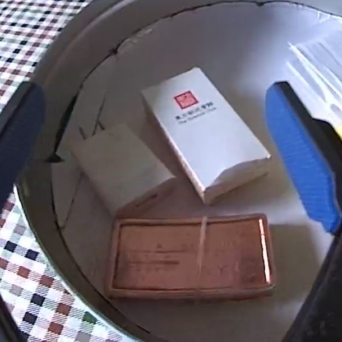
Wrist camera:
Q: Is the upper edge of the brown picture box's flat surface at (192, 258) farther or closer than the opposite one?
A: Farther
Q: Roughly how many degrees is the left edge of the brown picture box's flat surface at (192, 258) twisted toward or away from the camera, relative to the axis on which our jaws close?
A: Away by 4°
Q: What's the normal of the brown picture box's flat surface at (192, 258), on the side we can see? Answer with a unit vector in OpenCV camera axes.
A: [-0.02, -0.46, -0.89]
